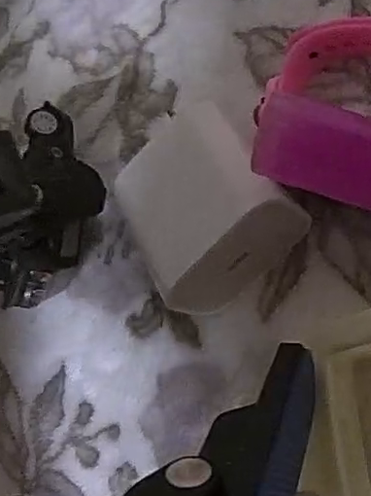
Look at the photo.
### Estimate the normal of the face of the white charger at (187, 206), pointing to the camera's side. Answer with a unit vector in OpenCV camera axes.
[-0.61, -0.22, -0.76]

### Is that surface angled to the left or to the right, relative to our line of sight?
to the left

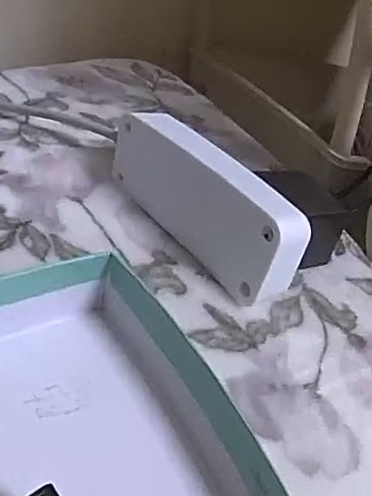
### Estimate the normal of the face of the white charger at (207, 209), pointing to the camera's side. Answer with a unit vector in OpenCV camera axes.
[-0.69, 0.15, -0.71]

